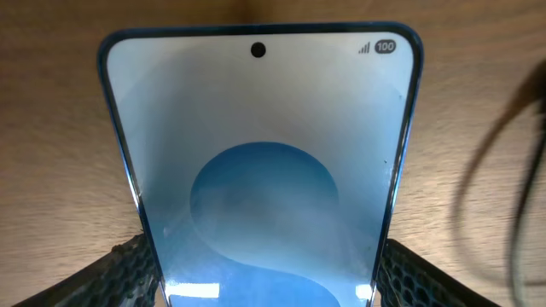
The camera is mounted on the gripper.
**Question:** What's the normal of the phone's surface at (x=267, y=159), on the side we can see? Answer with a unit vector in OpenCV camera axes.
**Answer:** x=-0.02, y=0.42, z=-0.91

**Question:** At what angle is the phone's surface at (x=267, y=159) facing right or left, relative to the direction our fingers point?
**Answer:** 1° left

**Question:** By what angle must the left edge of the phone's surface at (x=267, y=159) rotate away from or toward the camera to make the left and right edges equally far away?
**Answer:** turn it 2° toward the camera

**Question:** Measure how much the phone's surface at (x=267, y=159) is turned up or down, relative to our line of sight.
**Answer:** 26° down

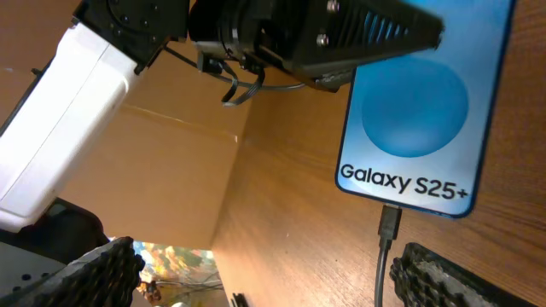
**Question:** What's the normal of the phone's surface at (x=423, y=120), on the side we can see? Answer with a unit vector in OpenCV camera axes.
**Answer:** x=-0.58, y=-0.07, z=-0.81

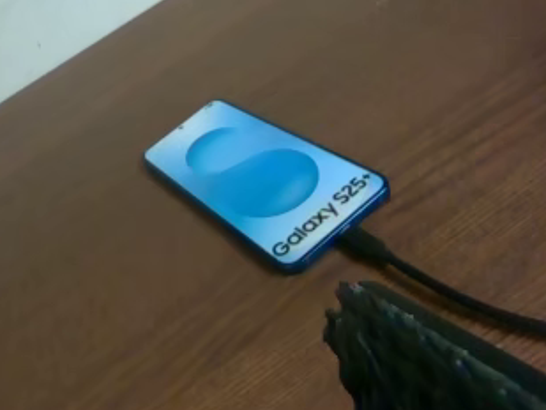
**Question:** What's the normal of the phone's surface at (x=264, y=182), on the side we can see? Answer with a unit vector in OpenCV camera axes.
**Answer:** x=-0.29, y=-0.65, z=-0.70

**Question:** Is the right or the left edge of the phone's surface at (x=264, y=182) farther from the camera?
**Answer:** the left edge

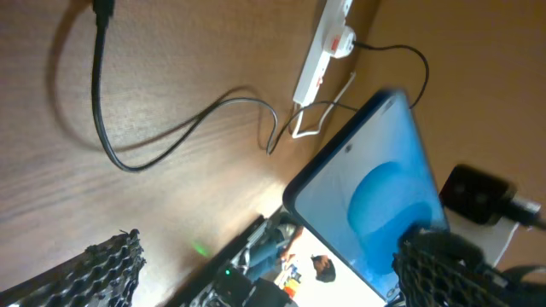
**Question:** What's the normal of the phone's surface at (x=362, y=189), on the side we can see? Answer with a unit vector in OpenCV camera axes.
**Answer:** x=0.46, y=0.35, z=-0.81

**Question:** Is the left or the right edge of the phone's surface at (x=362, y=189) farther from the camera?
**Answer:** the right edge

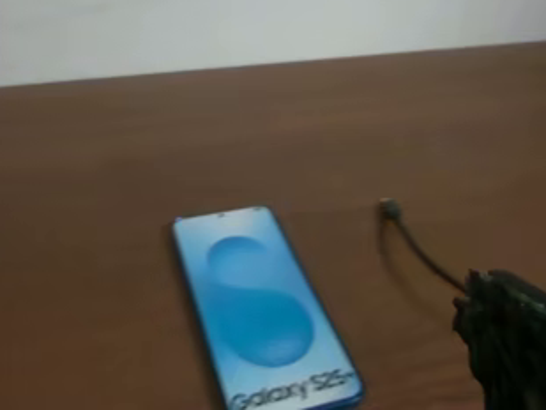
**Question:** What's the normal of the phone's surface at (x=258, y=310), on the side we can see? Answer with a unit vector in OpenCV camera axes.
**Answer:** x=0.08, y=-0.75, z=-0.65

